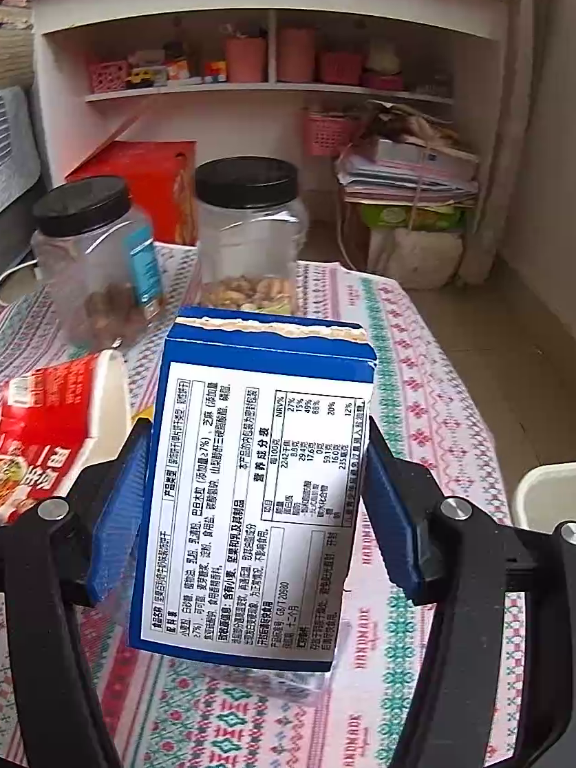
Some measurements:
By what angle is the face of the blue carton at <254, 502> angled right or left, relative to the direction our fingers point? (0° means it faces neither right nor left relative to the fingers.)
2 degrees left.

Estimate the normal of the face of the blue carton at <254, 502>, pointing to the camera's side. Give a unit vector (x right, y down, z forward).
[0.05, -0.23, -0.97]

